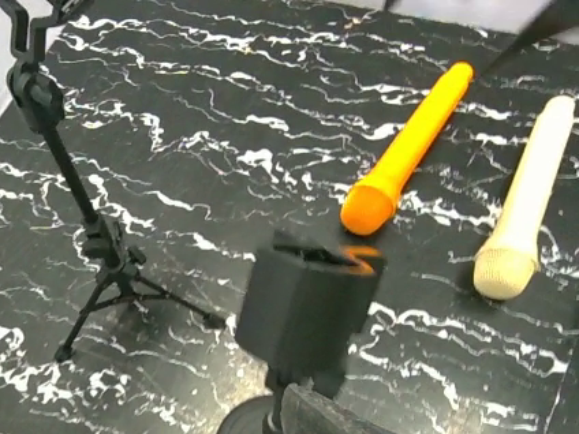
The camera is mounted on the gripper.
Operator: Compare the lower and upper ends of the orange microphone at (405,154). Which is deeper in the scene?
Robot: Upper
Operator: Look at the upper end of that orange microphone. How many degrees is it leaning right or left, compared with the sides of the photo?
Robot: 35 degrees right
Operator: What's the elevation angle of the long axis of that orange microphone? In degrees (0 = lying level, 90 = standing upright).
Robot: 5 degrees
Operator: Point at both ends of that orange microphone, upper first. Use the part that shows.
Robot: (468,64) and (350,231)
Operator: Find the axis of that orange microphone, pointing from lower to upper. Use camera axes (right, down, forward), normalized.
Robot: (0.49, -0.66, 0.57)
